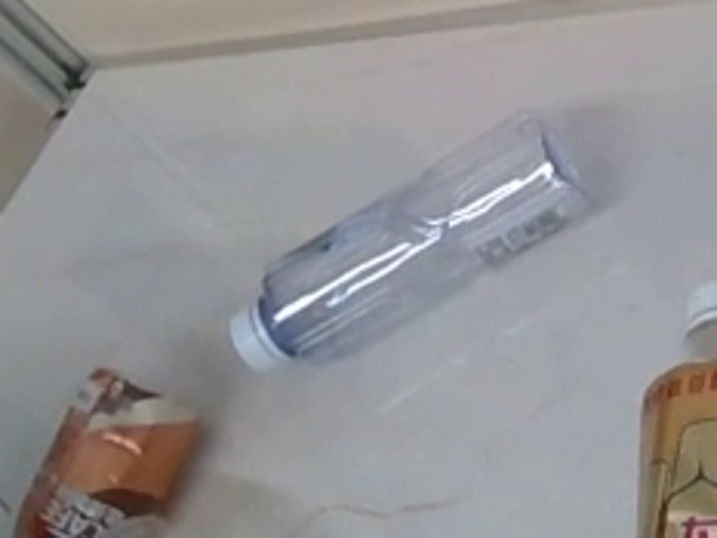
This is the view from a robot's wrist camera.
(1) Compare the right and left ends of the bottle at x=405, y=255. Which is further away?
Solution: left
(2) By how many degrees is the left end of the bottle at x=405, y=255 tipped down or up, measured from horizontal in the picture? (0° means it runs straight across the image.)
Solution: 32° down
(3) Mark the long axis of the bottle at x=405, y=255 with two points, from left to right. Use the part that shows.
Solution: x=241, y=355 and x=563, y=157
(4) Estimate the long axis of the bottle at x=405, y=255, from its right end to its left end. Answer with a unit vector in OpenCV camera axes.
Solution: x=-0.81, y=0.50, z=0.30
